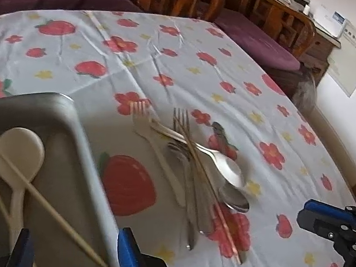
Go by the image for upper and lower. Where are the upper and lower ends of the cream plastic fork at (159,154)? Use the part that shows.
(130,104) and (185,206)
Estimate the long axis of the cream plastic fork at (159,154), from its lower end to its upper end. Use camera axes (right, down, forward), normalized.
[-0.46, -0.73, 0.51]
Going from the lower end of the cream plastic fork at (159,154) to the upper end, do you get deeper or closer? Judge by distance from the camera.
Deeper.
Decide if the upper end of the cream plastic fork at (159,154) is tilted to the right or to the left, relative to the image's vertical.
To the left.
